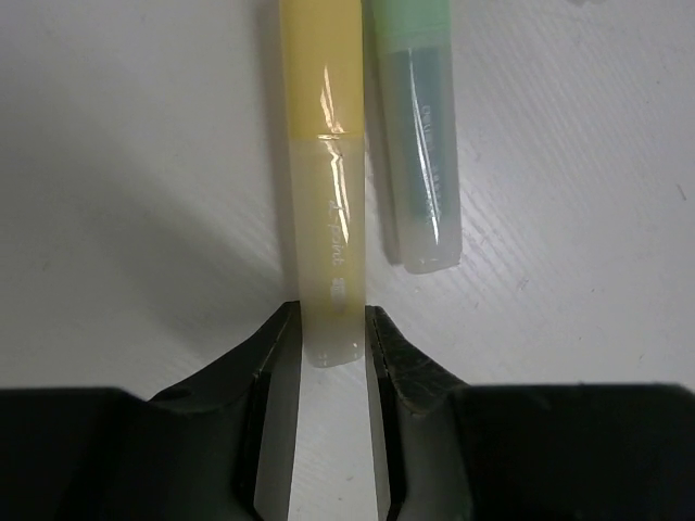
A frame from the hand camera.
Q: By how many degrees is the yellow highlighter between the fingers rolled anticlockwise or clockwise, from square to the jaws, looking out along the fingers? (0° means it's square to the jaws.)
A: Anticlockwise by 1 degree.
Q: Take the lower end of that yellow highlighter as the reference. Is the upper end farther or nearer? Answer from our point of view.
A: Nearer.
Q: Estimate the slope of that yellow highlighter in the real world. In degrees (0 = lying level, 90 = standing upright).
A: 3 degrees.
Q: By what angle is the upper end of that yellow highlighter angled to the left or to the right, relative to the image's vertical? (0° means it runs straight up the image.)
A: To the left by 3 degrees.
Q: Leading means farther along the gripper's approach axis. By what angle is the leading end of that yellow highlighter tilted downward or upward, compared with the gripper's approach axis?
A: Upward by 58 degrees.
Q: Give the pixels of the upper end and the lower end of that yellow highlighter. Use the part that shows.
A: (319, 0) and (336, 366)
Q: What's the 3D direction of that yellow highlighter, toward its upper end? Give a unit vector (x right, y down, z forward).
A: (-0.03, -0.95, -0.31)
